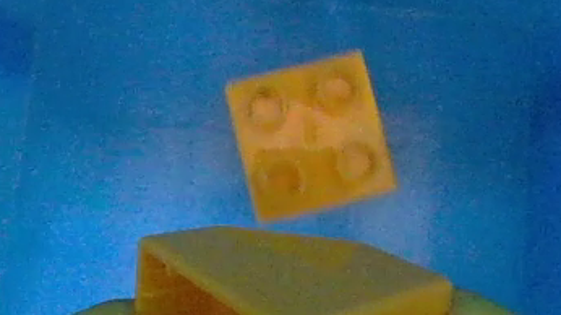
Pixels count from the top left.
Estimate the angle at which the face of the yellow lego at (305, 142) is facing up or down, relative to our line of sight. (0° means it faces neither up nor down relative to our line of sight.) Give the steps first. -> Normal (right, down, forward): [-0.01, -0.02, -1.00]
Result: Up by 3°.
